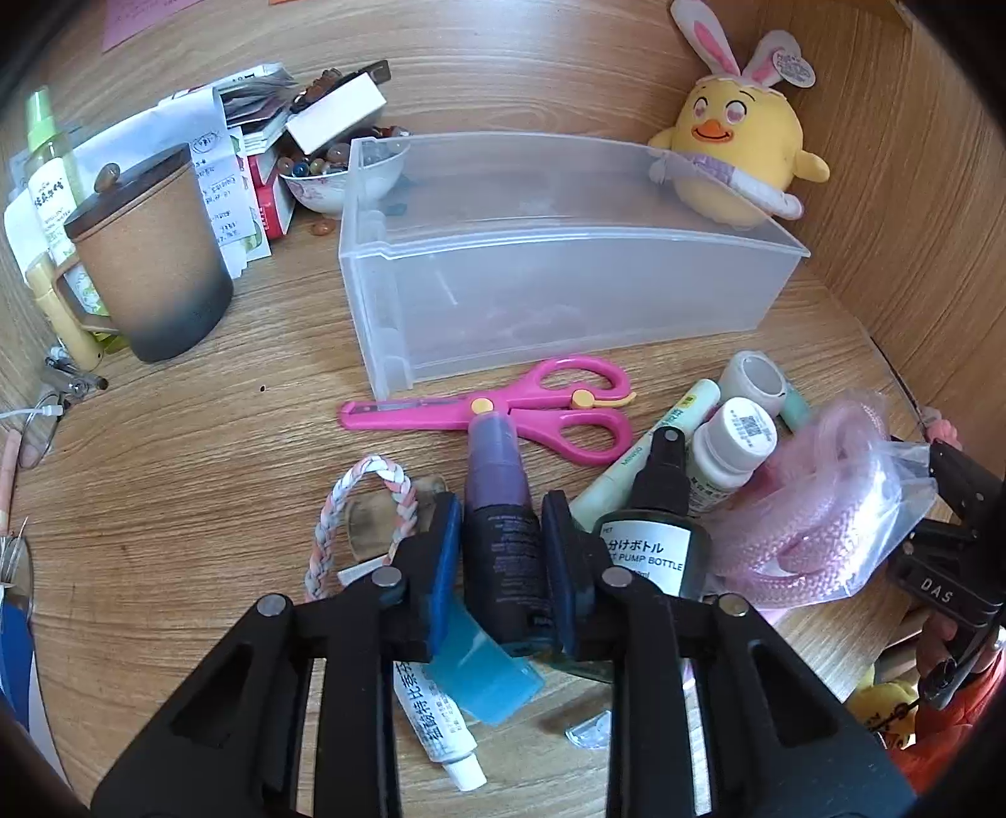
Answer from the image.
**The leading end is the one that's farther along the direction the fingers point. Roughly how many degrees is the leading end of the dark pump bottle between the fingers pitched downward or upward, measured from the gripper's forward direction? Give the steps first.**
Ends: upper [491, 412]; lower [510, 656]
Axis, lower to upper (right, down, forward): [-0.07, -0.60, 0.80]
Fingers: [-0.01, -0.27, 0.96]
Result: Up by 21°

